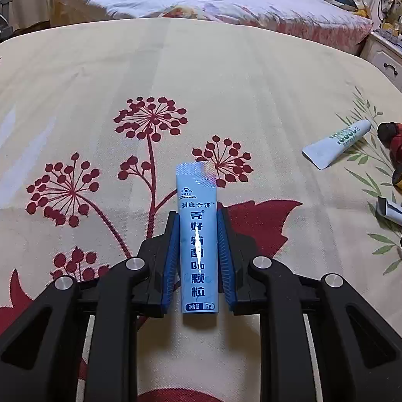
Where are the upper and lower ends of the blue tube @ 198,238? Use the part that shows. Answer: 195,161 and 201,313
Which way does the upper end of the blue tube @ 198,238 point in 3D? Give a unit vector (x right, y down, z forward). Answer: x=-0.04, y=-0.88, z=0.48
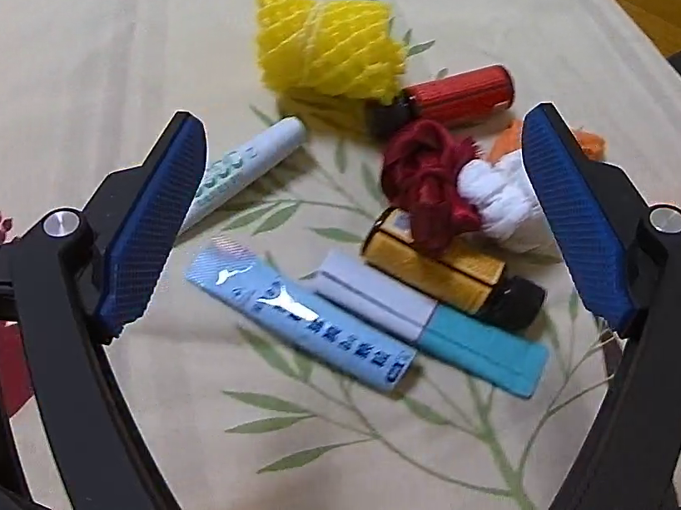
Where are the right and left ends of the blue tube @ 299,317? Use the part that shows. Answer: 403,375 and 201,250
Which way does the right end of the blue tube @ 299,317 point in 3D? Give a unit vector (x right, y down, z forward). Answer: x=0.83, y=0.48, z=-0.28
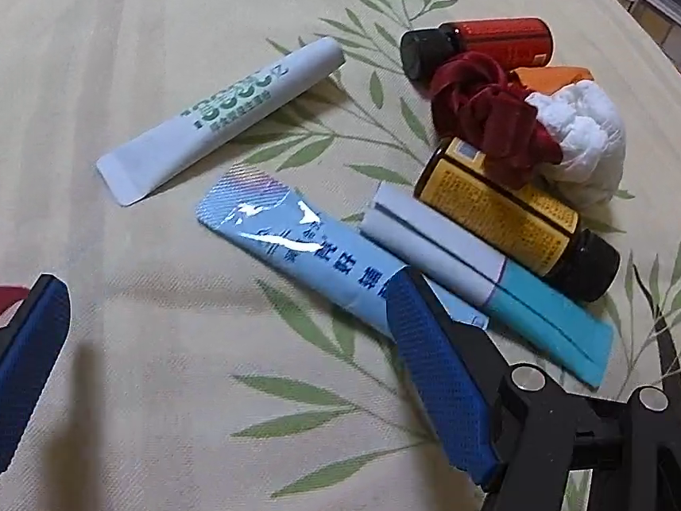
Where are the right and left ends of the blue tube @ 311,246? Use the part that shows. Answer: 408,310 and 213,181
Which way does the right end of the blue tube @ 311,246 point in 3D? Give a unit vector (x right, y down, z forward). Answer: x=0.80, y=0.52, z=-0.31
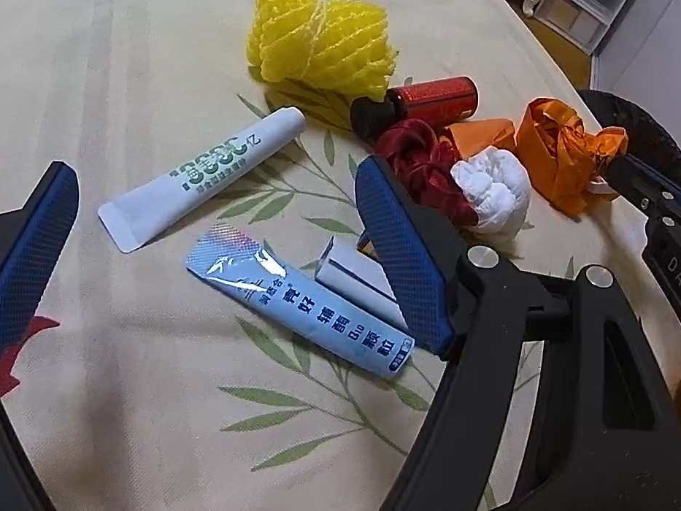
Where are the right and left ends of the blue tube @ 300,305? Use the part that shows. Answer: 405,365 and 199,237
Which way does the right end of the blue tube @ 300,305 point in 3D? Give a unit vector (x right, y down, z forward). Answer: x=0.85, y=0.52, z=-0.06
